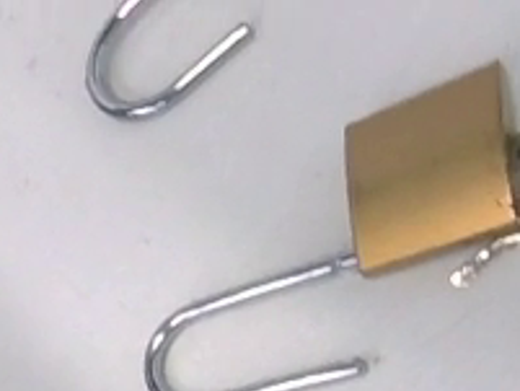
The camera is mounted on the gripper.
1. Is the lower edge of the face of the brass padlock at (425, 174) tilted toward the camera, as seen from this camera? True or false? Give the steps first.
Normal (right, down, forward): [-0.40, -0.37, -0.84]
Result: true
